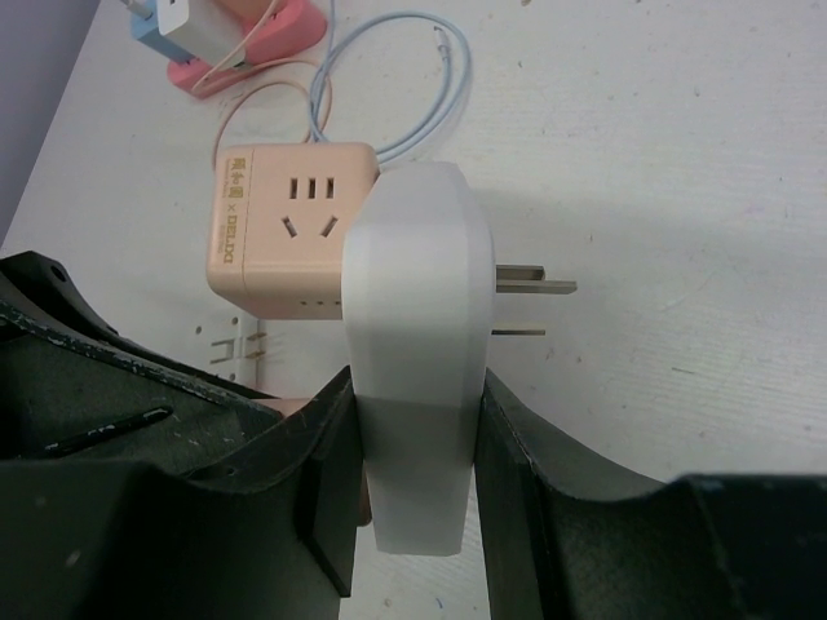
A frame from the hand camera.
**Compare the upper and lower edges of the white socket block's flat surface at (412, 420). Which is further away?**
the lower edge

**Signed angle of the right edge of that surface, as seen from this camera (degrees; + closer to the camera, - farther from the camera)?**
-1

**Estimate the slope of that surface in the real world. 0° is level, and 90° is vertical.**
58 deg

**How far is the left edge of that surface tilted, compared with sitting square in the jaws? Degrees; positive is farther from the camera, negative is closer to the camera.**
-1

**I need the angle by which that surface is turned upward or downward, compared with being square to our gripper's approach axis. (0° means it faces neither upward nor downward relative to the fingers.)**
13 deg upward

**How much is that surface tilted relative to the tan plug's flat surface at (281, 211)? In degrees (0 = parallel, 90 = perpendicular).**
50 deg

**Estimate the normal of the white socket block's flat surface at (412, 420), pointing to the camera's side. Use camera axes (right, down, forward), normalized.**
x=0.01, y=0.60, z=-0.80

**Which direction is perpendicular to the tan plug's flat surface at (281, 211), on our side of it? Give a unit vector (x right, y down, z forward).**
x=-0.08, y=-0.23, z=-0.97

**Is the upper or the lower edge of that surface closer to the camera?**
the lower edge

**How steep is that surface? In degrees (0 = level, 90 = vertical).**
23 deg

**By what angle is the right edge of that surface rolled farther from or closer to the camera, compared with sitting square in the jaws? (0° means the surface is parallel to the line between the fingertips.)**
3 deg closer to the camera

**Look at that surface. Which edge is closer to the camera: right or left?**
the right edge

